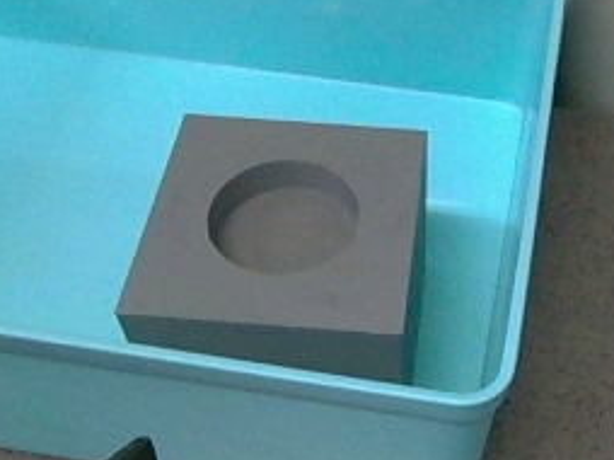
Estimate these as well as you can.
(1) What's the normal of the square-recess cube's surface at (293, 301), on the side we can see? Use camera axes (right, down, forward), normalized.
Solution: x=-0.09, y=-0.66, z=-0.75
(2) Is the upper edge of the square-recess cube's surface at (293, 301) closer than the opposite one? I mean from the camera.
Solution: no
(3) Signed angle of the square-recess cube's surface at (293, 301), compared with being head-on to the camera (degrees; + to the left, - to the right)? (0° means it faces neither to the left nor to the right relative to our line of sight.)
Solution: 7
